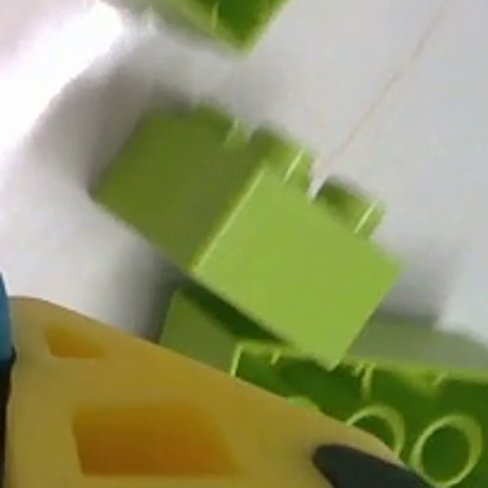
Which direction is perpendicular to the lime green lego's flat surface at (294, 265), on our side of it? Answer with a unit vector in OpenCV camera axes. (0.55, 0.33, -0.76)
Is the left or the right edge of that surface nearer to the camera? Left
